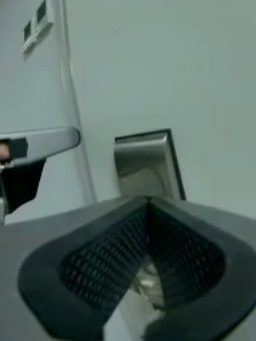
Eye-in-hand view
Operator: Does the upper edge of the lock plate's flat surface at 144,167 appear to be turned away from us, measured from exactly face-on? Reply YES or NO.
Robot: NO
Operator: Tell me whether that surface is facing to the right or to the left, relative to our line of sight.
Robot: to the left
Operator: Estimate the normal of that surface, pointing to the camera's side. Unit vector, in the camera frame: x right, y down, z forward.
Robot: [-0.66, 0.23, -0.71]
